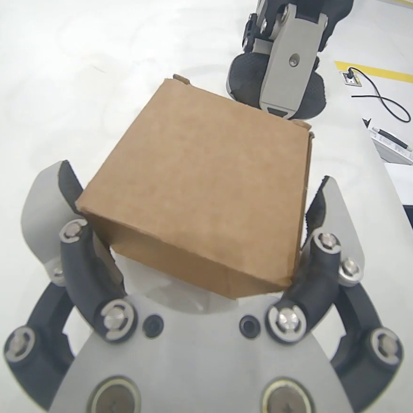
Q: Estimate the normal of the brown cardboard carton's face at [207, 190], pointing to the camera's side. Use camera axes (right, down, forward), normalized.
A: (0.16, -0.39, -0.91)
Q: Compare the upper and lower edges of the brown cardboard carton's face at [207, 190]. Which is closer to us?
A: Lower
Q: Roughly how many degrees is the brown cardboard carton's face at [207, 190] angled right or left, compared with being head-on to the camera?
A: Right by 10°
